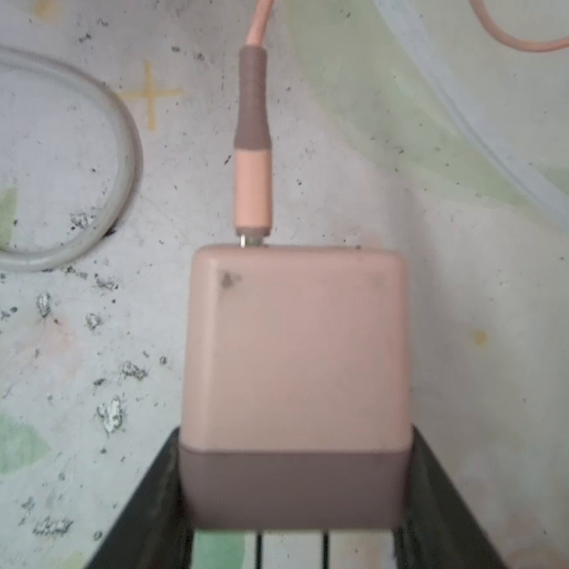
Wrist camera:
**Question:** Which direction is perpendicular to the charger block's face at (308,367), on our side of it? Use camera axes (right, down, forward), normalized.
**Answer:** (0.02, 0.03, -1.00)

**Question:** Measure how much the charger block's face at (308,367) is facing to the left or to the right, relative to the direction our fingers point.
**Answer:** 2° to the right

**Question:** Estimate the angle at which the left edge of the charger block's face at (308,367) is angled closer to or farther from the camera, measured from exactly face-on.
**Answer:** 4° closer to the camera

